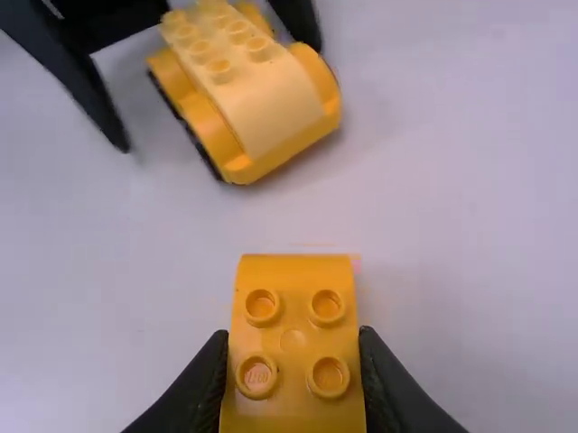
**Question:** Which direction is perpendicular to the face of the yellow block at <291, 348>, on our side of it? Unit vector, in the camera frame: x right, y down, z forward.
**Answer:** [-0.04, -0.54, -0.84]

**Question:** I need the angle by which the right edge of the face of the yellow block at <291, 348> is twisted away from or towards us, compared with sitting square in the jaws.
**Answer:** 1 degree towards

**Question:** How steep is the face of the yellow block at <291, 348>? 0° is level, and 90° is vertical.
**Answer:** 11 degrees

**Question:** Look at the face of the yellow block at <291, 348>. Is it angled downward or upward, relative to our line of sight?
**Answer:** up

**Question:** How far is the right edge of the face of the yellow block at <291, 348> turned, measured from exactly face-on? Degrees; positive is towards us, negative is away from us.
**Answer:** 2

